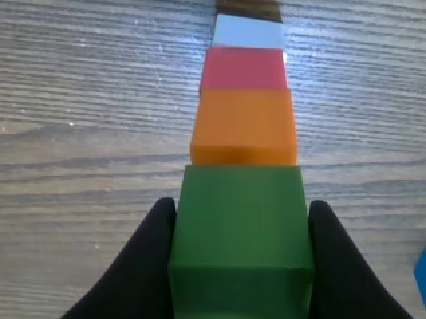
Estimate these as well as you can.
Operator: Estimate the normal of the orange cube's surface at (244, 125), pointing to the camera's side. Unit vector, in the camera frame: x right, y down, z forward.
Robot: x=-0.02, y=-0.74, z=-0.68
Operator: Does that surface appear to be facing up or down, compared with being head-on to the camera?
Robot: Up.
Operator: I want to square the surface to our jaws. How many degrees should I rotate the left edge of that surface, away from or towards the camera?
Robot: 0°.
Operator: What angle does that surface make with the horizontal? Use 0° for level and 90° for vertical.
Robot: 87°.
